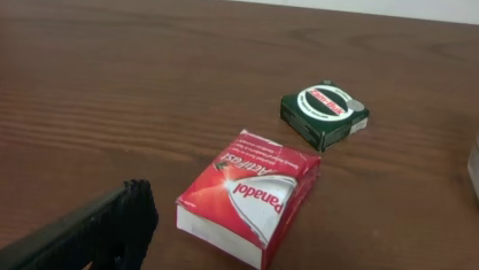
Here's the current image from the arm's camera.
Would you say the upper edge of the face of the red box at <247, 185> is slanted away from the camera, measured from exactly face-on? yep
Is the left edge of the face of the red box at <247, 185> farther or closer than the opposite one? farther
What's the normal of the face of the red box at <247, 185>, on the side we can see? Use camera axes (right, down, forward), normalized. [-0.12, -0.71, -0.69]
